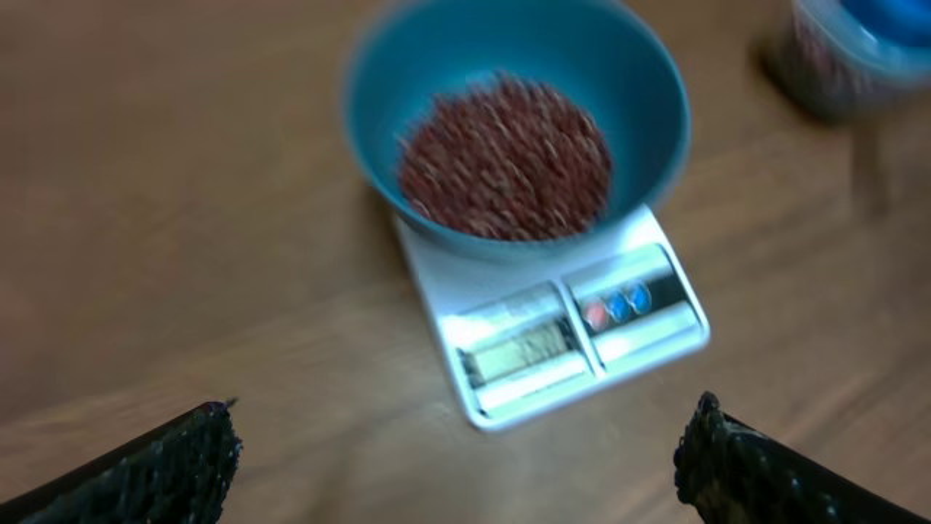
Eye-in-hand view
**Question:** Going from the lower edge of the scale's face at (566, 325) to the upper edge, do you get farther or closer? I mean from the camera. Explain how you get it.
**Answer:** Normal (right, down, forward): (0.07, -0.29, -0.95)
Result: Farther

